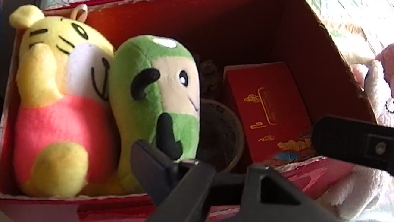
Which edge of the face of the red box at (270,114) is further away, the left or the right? Right
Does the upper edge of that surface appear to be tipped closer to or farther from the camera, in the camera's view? Farther
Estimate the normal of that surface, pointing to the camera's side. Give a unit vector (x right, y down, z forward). x=0.12, y=-0.55, z=-0.82
